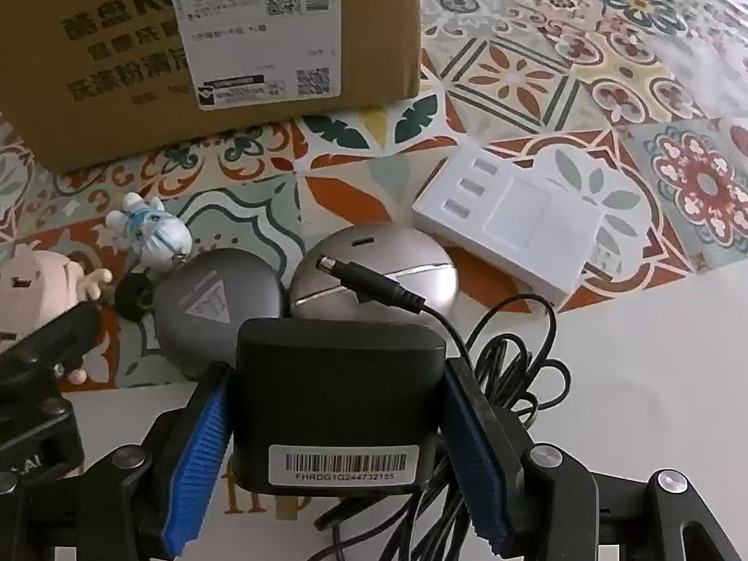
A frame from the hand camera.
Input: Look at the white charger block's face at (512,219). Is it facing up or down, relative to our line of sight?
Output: Up.
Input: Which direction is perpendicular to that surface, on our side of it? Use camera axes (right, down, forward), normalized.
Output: [-0.06, -0.45, -0.89]
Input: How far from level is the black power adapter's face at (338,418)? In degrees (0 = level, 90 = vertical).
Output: 25°.
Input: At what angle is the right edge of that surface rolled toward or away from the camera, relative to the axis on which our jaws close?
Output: 3° away.
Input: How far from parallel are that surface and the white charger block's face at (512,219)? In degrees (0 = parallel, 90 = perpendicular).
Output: 24°.
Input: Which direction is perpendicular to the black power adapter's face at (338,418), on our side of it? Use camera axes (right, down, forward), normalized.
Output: [0.14, -0.09, -0.99]
